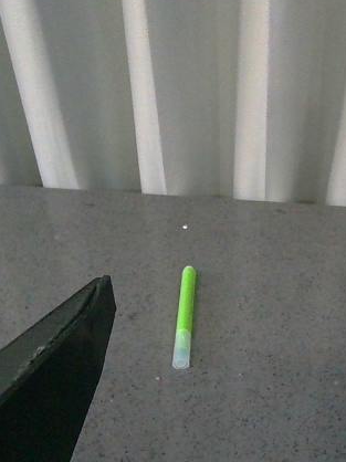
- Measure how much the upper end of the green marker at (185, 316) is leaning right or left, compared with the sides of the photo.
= 5 deg right.
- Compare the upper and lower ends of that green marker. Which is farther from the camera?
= Upper.
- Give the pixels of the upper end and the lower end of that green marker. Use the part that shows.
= (189, 266) and (180, 368)
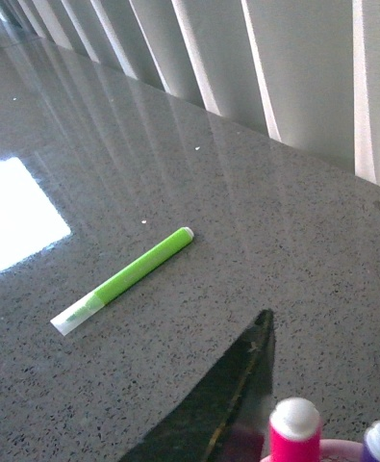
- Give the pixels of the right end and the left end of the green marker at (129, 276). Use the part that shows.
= (191, 230) and (57, 329)
